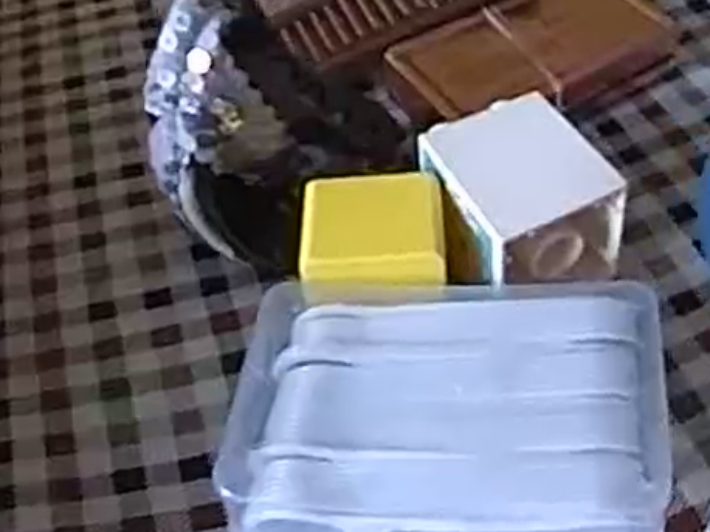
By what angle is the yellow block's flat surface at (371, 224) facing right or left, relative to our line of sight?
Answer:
9° left
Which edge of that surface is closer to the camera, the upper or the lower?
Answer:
lower
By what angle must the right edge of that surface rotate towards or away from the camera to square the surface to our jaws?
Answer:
turn it 10° away from the camera
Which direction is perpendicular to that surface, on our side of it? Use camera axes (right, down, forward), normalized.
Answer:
(-0.13, -0.63, -0.77)
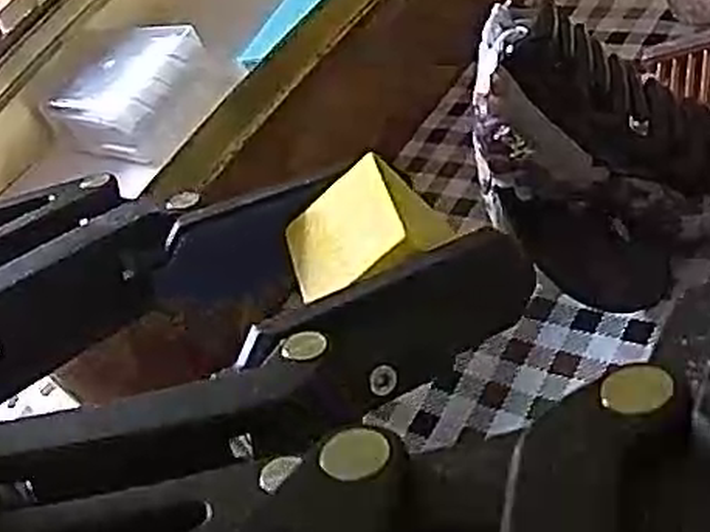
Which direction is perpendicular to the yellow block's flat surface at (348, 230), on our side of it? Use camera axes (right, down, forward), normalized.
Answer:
(-0.65, -0.48, -0.59)
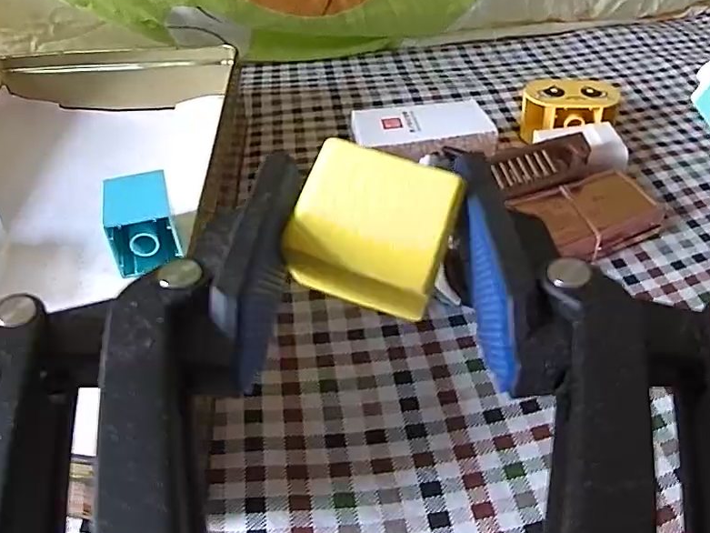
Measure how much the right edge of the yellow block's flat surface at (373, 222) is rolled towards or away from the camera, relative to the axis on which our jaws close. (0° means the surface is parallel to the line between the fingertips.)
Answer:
2° towards
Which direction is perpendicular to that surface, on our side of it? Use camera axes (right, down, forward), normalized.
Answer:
(-0.05, -0.21, -0.98)
